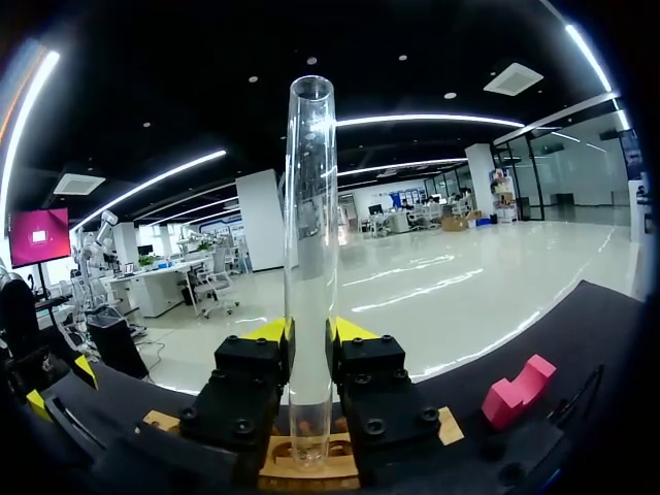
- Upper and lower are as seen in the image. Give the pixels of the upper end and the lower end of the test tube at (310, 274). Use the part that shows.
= (313, 75) and (310, 468)
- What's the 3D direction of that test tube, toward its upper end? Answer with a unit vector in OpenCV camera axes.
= x=0.01, y=-1.00, z=0.03
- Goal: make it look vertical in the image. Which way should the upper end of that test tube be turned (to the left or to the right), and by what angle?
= 0 degrees
